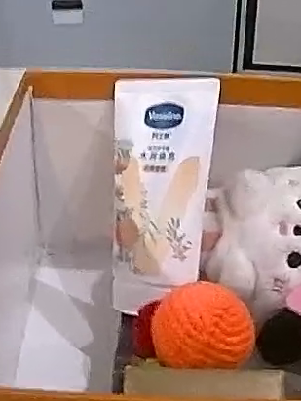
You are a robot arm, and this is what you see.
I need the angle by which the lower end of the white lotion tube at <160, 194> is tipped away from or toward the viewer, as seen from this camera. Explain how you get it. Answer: Ends: lower <152, 316>; upper <168, 72>
Axis, upper to lower (right, down, forward): [-0.07, 0.99, -0.10]
Result: Toward the viewer by 7°.
